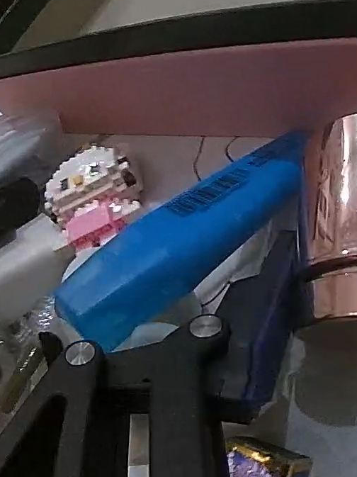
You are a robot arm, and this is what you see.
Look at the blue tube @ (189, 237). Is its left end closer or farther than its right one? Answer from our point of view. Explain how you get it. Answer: Ends: left (70, 328); right (312, 146)
Axis, right to left (right, down, forward): (-0.73, 0.53, -0.43)
Result: closer
